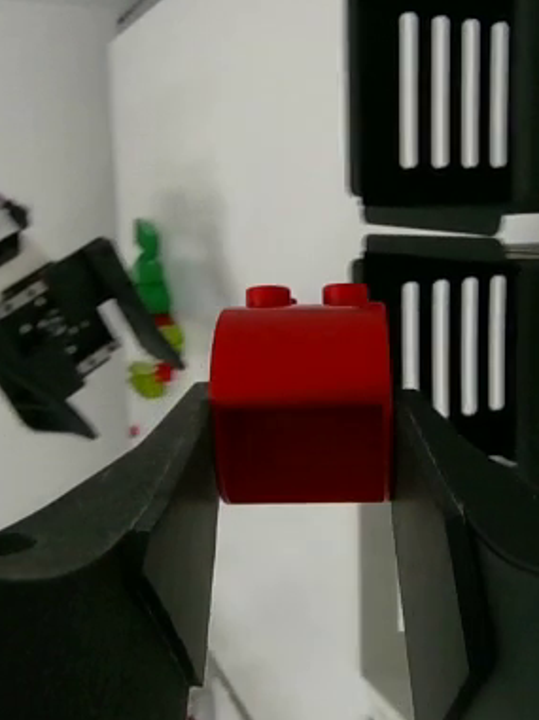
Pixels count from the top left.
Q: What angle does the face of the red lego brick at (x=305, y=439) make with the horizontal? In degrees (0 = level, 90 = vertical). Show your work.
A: Normal (right, down, forward): x=-0.05, y=0.45, z=-0.89
Up: x=-0.92, y=0.11, z=-0.38
Result: 64°.
